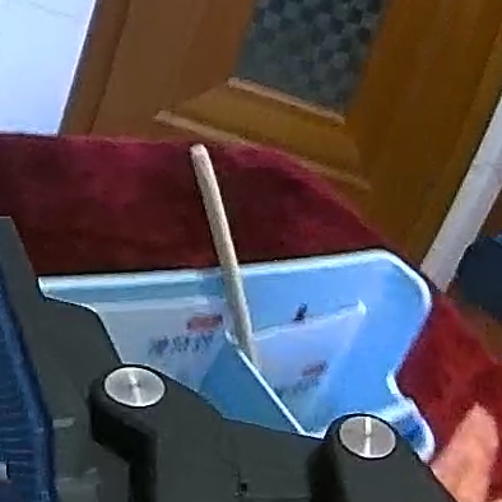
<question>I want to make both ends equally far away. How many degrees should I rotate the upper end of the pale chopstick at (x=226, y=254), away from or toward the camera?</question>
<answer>Turn it 30° away from the camera.</answer>
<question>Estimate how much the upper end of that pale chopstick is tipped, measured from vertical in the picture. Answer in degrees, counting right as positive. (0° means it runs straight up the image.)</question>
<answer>-13</answer>
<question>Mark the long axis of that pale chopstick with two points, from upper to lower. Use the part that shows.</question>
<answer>(x=197, y=143) and (x=249, y=366)</answer>
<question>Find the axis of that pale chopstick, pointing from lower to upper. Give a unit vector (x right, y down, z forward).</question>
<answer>[-0.21, -0.84, -0.49]</answer>
